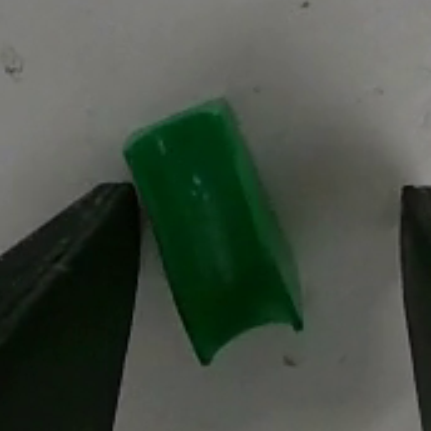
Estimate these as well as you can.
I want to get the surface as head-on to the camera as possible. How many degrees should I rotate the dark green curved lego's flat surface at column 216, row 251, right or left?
turn it 1° right

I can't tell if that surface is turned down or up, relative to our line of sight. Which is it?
down

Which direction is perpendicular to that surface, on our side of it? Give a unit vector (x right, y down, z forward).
x=-0.02, y=0.24, z=-0.97

